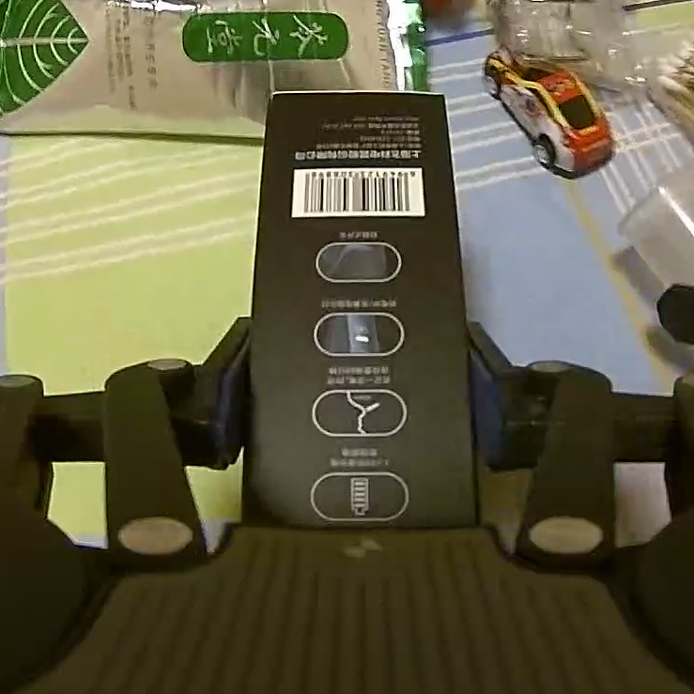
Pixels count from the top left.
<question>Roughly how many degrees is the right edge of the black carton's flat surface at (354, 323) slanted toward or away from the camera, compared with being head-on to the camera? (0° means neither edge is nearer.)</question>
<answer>0°</answer>
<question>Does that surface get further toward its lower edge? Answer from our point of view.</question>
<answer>No</answer>
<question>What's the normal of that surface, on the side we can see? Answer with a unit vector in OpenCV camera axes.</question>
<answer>x=-0.01, y=-0.35, z=-0.94</answer>
